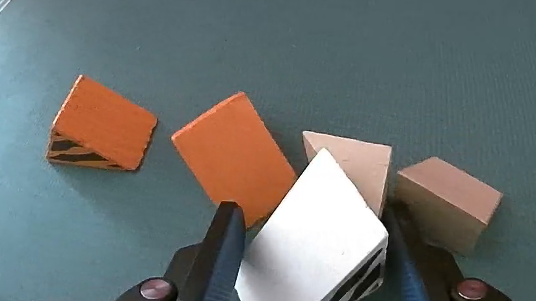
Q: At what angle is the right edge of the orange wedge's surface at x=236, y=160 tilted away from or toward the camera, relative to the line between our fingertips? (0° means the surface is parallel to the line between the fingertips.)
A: Away by 17 deg
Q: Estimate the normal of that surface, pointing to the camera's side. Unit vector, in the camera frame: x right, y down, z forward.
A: (0.19, 0.09, -0.98)
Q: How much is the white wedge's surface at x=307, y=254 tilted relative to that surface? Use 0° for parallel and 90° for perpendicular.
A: 55 deg
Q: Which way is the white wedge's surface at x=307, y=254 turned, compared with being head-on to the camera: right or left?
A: Left
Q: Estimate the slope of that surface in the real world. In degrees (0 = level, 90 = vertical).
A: 39 deg
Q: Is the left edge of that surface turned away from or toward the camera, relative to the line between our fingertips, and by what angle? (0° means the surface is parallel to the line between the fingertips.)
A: Away by 37 deg
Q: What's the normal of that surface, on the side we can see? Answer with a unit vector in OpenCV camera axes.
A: (-0.68, -0.11, -0.73)
